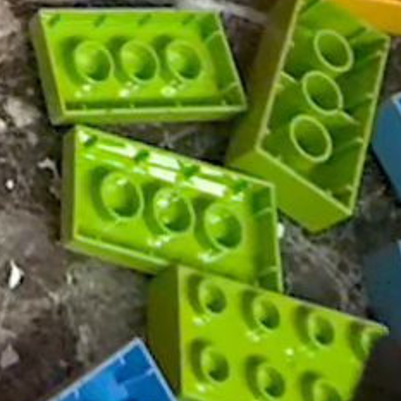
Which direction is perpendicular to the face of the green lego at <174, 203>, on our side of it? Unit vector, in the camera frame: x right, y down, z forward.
x=0.49, y=-0.20, z=-0.85
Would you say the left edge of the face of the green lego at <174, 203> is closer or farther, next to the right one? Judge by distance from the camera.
Closer.
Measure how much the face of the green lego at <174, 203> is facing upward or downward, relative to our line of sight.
13 degrees up.
